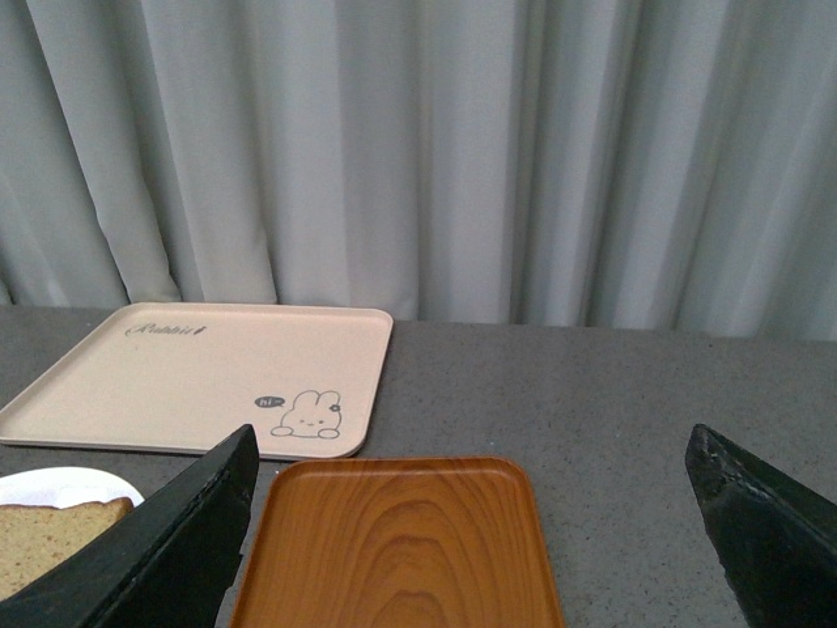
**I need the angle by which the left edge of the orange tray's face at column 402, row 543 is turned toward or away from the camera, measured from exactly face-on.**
Away by 3 degrees.

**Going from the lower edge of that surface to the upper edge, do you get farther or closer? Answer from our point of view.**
Farther.

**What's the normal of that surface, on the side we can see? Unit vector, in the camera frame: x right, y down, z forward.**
(-0.02, -0.86, -0.50)

